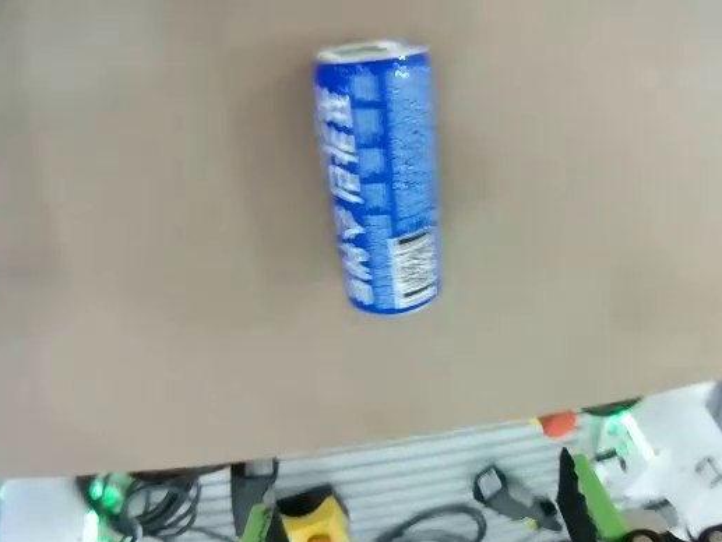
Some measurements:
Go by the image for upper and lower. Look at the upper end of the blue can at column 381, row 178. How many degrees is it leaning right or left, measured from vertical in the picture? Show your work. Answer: Ends: upper column 358, row 43; lower column 402, row 313
Result: 9 degrees left
